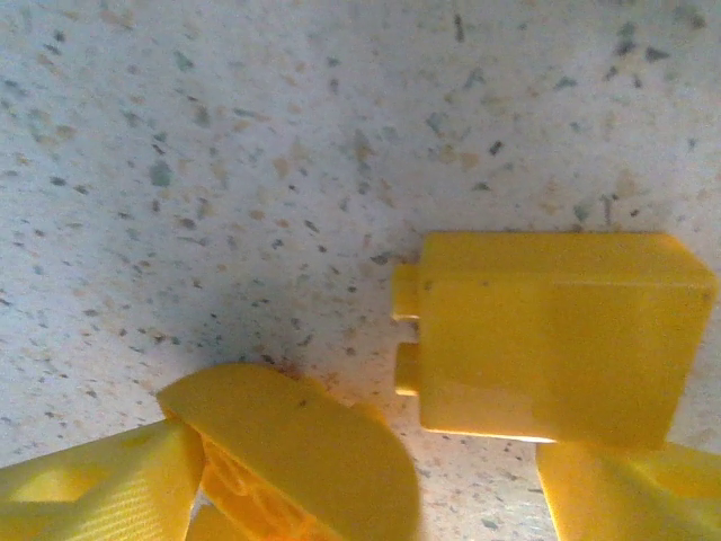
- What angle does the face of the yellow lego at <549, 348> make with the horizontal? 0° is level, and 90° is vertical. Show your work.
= Normal (right, down, forward): [-0.20, 0.38, -0.90]
Up: [-0.18, 0.47, -0.86]
Result: 5 degrees.
